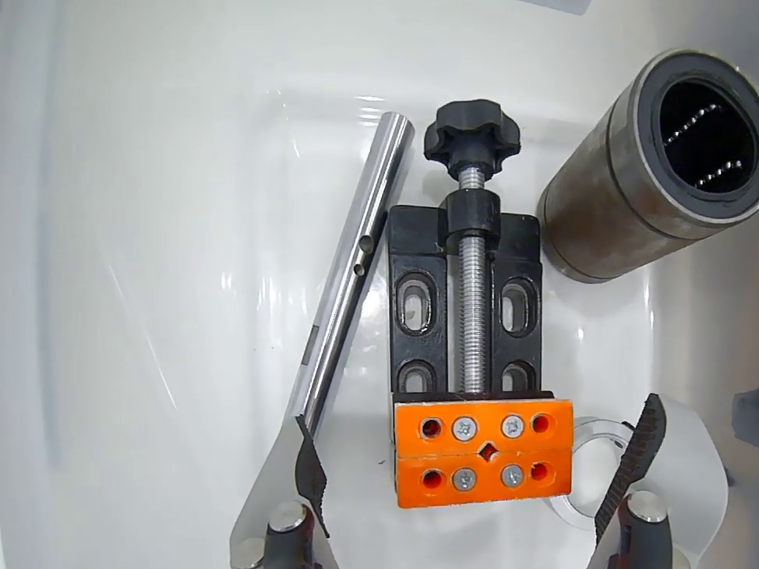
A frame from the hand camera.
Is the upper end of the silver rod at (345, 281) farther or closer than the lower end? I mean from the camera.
farther
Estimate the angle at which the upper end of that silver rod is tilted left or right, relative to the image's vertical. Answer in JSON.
{"direction": "right", "degrees": 18}
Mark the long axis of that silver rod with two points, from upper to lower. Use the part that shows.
(400, 114) and (297, 432)
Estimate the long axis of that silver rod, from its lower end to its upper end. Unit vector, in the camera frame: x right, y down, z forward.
(0.33, -0.93, 0.16)
